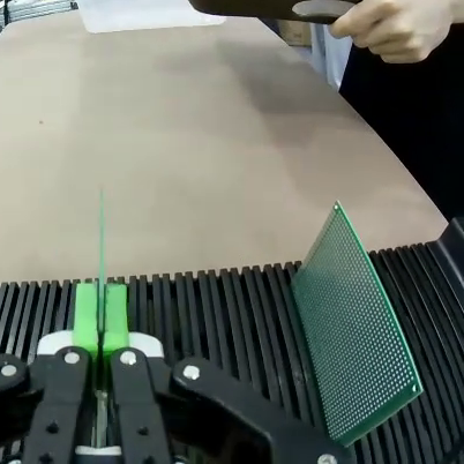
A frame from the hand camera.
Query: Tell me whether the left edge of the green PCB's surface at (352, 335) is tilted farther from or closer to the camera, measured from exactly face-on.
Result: farther
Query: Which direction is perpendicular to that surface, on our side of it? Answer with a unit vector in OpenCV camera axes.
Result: (-0.94, -0.08, -0.32)
